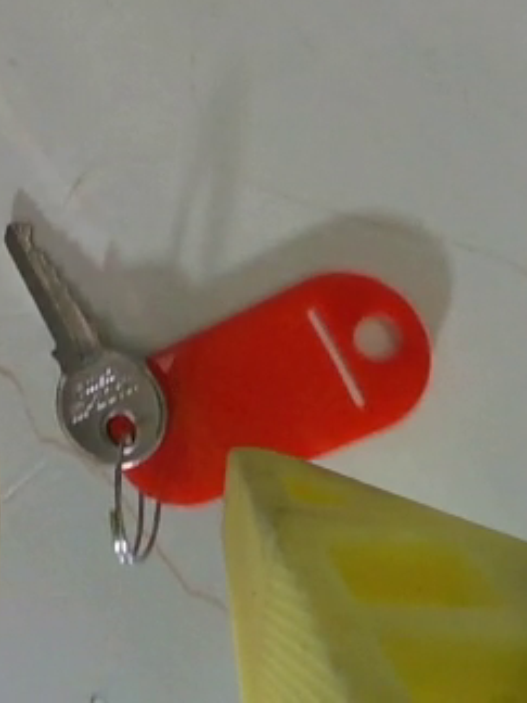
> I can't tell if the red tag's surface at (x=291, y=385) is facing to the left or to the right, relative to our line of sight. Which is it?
left
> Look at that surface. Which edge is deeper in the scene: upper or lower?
lower
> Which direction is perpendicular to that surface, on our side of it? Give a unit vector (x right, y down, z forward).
[-0.18, 0.25, -0.95]
